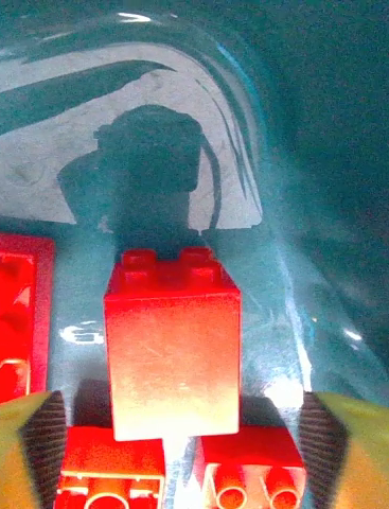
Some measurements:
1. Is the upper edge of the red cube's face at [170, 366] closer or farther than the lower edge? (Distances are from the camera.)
Closer.
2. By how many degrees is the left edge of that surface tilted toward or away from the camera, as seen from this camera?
Toward by 4°.
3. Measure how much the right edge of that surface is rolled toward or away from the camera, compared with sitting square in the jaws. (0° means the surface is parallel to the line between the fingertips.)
Away by 4°.
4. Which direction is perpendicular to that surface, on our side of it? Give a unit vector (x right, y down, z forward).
[0.11, 0.22, -0.97]
